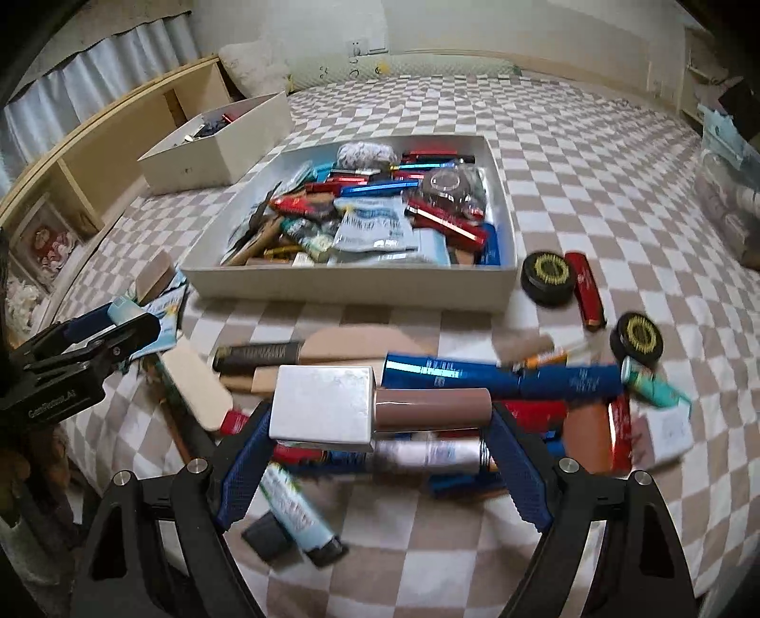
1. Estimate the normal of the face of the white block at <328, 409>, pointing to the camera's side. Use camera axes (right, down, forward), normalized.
x=-0.07, y=-0.61, z=-0.79
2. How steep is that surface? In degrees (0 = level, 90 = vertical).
4 deg
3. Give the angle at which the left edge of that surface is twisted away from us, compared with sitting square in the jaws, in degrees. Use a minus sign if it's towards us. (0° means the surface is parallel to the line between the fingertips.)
4
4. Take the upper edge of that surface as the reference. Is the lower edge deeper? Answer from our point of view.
no
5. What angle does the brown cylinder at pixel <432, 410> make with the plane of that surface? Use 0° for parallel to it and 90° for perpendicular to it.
3 deg
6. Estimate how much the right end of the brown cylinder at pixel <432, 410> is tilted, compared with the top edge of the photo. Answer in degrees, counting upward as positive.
5
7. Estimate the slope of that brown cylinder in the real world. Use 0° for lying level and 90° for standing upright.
7 deg
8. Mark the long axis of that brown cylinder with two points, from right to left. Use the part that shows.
<491, 404> and <374, 414>
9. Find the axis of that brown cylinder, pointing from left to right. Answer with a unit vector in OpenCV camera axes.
x=1.00, y=-0.04, z=0.01
